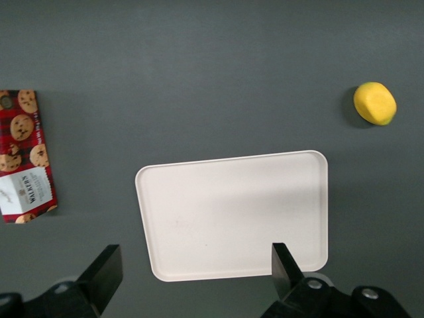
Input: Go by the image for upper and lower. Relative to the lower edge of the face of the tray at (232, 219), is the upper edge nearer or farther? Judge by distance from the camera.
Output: nearer
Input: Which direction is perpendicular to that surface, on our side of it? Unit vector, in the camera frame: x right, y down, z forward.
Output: [-0.05, 0.22, -0.97]
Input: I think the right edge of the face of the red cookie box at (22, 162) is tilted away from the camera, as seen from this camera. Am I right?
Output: yep
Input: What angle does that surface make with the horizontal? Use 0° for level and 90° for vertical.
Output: 82 deg
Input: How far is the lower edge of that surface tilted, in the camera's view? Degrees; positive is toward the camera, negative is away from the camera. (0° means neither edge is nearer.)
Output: 4
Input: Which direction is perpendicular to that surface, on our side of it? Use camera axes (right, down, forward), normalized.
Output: [0.98, -0.06, -0.20]
